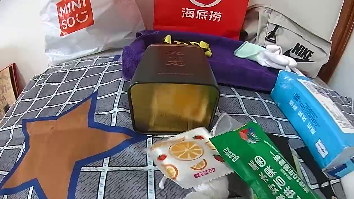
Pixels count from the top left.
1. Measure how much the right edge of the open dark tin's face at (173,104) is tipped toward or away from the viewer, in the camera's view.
0°
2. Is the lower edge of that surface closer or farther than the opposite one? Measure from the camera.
farther
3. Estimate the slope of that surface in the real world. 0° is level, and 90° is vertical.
90°
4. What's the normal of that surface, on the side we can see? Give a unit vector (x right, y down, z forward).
(0.01, 0.57, -0.82)
